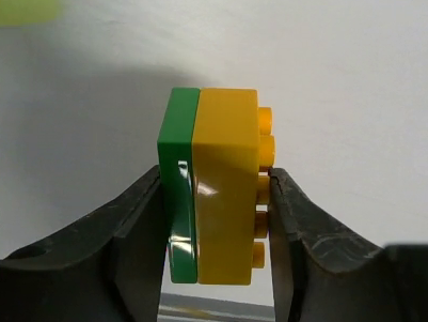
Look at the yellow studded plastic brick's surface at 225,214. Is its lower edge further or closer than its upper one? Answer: further
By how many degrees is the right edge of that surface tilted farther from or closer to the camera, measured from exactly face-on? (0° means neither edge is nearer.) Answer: 0 degrees
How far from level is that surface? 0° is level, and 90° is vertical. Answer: 15 degrees
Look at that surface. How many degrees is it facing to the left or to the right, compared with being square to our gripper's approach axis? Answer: 2 degrees right
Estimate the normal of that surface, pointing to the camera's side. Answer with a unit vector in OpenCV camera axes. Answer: (-0.02, 0.59, -0.81)
